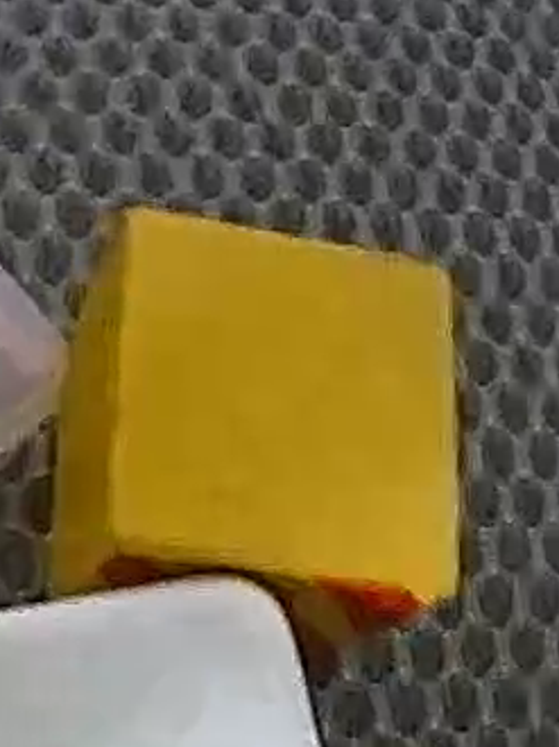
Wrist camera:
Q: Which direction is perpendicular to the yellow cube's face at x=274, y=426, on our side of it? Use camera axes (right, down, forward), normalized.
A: [0.26, -0.35, -0.90]
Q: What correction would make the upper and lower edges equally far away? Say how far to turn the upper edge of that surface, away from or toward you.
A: turn it 19 deg toward me
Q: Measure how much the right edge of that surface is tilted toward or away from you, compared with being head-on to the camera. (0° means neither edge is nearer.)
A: 16 deg away from me
